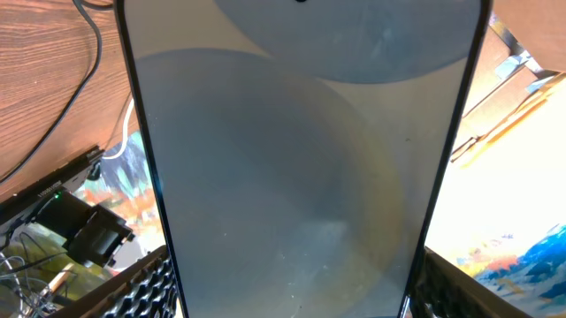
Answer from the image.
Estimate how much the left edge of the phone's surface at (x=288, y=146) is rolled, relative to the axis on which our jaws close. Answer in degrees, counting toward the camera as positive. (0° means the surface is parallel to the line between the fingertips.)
-1
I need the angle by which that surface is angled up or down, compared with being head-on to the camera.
21° down
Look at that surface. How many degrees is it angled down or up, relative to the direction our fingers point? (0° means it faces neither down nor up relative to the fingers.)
3° up
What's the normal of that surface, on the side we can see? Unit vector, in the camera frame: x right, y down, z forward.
x=-0.03, y=0.39, z=-0.92
